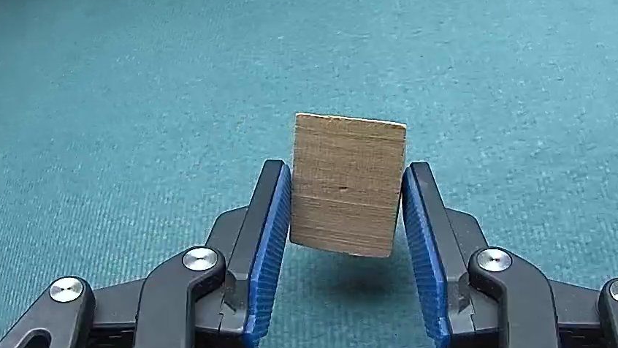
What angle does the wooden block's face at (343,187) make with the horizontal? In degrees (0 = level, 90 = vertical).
44°

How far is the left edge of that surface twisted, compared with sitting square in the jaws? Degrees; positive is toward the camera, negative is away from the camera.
-14

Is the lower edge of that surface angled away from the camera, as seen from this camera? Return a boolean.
True

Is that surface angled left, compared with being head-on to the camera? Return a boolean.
True

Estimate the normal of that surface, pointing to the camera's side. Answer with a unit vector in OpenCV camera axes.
[-0.29, 0.27, -0.92]

